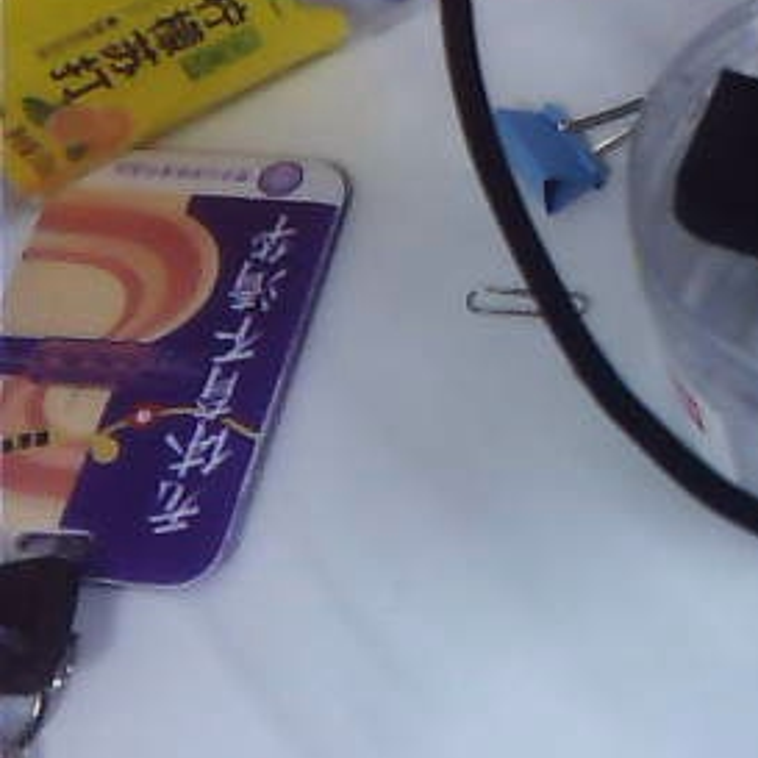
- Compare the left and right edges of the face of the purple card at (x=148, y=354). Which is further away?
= left
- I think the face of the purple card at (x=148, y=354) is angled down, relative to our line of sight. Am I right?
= no
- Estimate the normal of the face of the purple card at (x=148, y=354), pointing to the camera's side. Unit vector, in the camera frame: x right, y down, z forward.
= [-0.30, -0.52, -0.80]
